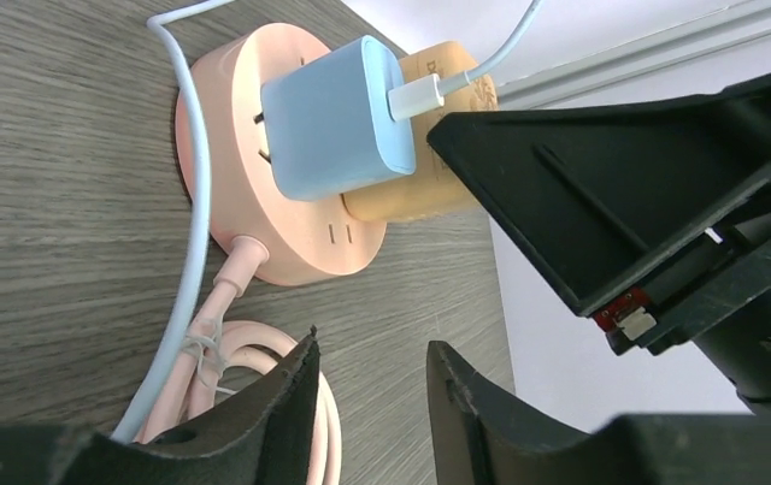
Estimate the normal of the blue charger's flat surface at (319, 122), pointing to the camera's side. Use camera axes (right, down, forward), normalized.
x=-0.40, y=0.02, z=-0.91
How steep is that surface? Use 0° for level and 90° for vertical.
86°.
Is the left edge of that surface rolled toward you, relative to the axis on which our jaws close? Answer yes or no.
No.
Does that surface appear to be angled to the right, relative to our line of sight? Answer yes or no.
No.
